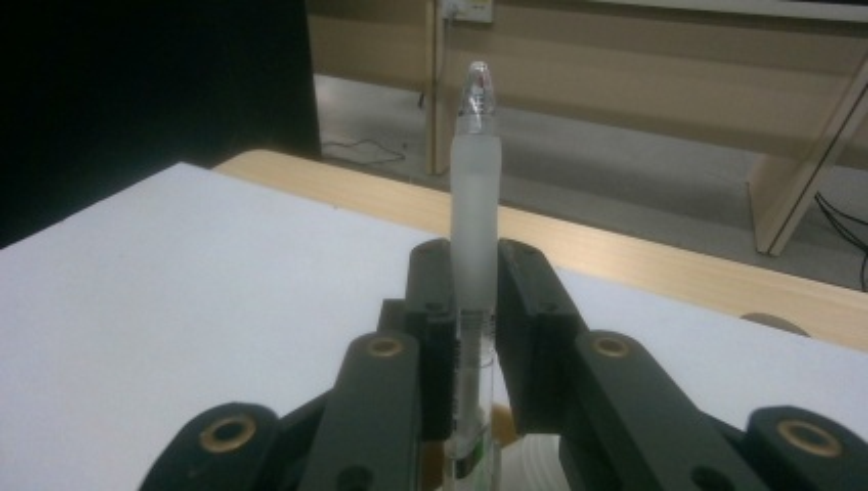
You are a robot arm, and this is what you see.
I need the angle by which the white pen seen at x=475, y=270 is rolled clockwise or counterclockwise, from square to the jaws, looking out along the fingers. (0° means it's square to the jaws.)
clockwise by 2°

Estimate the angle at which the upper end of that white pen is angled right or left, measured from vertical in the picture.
right by 1°

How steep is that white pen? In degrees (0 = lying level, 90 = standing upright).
46°

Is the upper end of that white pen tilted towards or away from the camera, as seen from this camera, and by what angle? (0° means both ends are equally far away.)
away from the camera by 6°

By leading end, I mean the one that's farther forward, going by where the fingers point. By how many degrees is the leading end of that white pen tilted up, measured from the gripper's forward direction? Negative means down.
65

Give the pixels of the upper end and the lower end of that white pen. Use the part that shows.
x=479, y=62 and x=469, y=489

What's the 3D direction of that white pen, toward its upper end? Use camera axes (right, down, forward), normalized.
x=0.04, y=-0.99, z=0.13

